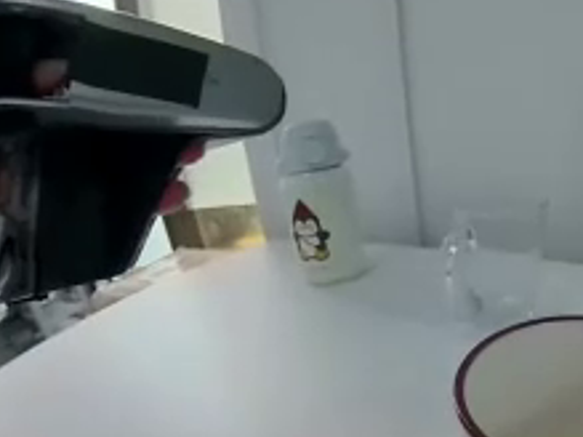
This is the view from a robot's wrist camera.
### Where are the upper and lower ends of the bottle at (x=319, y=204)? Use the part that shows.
(x=301, y=123) and (x=338, y=281)

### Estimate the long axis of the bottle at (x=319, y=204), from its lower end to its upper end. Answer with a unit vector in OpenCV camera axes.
[-0.24, -0.97, -0.06]

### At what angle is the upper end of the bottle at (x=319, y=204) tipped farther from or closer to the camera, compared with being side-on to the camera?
2 deg closer.

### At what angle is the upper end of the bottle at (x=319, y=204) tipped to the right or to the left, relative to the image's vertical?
13 deg left.

